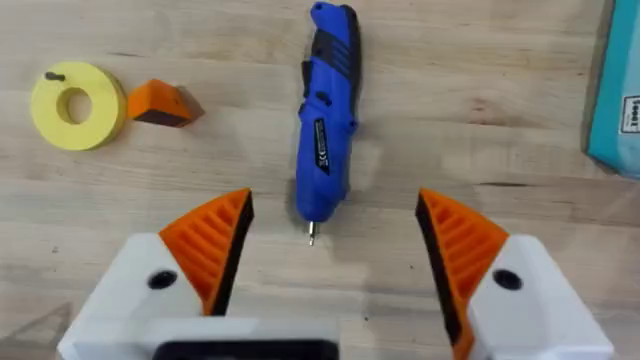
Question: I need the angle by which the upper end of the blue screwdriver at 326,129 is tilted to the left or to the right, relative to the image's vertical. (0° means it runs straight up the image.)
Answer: right by 8 deg

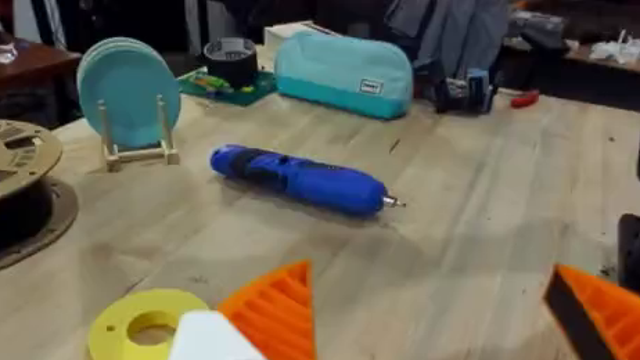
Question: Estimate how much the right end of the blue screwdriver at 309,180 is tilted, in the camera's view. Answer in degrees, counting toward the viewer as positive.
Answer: 25

